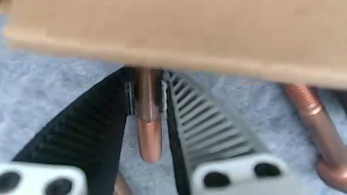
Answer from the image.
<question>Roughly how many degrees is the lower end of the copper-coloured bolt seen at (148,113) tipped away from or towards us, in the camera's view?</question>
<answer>Away by 43°.</answer>
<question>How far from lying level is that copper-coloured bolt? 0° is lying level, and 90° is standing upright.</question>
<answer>3°.</answer>
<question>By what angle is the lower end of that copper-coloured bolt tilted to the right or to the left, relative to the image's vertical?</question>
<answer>Right by 2°.</answer>
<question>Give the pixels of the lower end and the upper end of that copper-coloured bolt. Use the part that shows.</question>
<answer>(150,162) and (147,67)</answer>
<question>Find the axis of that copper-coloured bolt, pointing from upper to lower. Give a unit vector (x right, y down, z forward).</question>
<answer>x=-0.02, y=0.77, z=0.64</answer>
